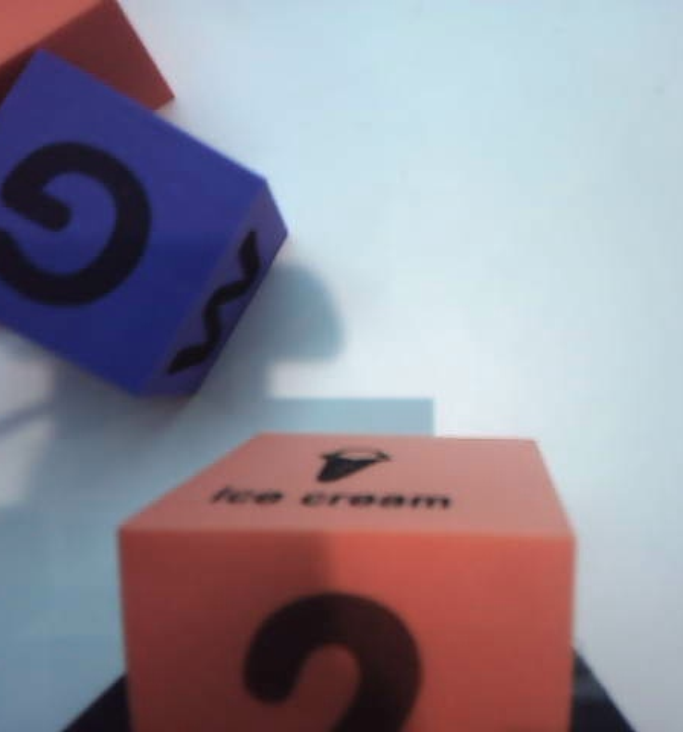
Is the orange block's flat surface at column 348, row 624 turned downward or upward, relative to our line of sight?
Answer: down
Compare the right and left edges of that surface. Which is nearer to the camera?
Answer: right
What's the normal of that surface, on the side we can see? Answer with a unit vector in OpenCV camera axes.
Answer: [-0.17, 0.08, -0.98]
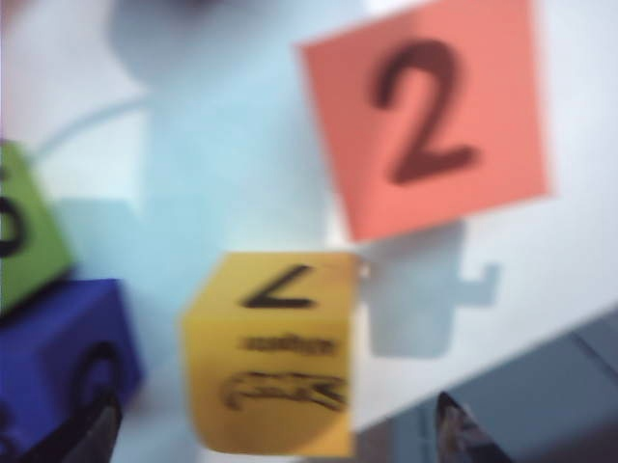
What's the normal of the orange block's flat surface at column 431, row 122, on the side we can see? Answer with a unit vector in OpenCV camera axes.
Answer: [-0.09, 0.34, -0.94]
